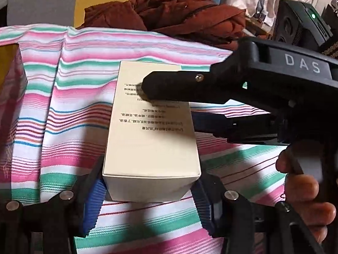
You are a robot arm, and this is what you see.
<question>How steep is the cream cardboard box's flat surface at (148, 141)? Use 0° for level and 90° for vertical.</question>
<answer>10°</answer>
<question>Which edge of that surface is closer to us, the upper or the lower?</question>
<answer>Lower</answer>
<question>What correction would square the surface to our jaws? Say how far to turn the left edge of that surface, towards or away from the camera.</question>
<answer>Turn it 4° away from the camera</answer>
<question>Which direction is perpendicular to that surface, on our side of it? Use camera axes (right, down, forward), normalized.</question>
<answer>(0.17, -0.59, -0.79)</answer>
